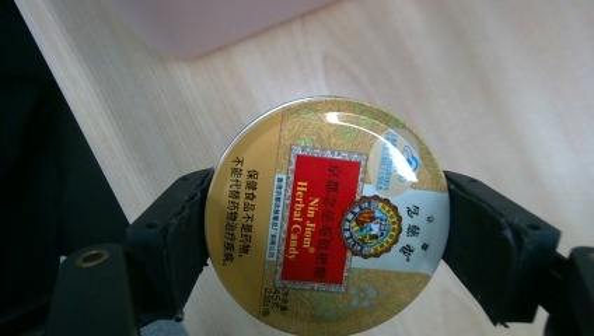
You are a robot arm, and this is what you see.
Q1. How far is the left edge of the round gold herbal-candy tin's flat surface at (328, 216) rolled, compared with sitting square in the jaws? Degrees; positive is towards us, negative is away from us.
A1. 1

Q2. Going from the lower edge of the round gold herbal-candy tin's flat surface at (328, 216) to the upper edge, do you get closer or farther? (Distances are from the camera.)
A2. Closer

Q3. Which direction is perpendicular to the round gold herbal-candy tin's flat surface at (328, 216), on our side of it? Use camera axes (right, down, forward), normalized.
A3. x=0.03, y=0.12, z=-0.99

